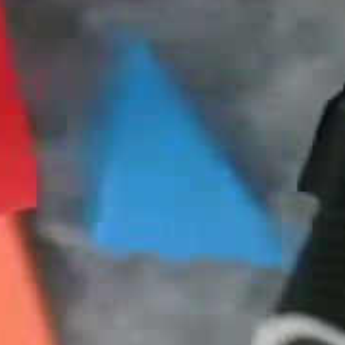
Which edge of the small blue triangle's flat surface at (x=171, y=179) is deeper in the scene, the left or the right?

right

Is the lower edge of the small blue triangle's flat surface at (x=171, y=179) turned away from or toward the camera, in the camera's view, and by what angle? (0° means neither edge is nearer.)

26 degrees away

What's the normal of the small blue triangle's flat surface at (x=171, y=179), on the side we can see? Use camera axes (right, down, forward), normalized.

(0.33, 0.41, -0.85)

